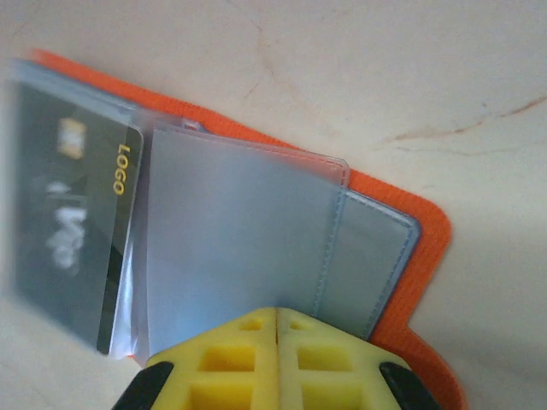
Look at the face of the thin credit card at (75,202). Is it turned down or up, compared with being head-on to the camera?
Down
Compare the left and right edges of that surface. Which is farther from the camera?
Left
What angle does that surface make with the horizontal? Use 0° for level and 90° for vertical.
3 deg
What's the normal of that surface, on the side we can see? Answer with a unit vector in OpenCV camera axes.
[-0.45, 0.17, -0.88]
